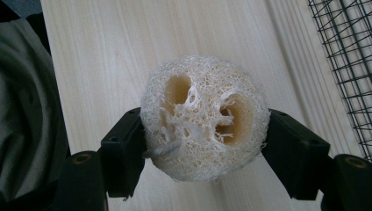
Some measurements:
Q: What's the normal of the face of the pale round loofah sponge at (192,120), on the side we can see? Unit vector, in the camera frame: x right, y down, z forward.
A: [-0.02, -0.11, -0.99]
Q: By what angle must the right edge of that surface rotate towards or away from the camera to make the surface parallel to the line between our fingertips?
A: Turn it away from the camera by 2°
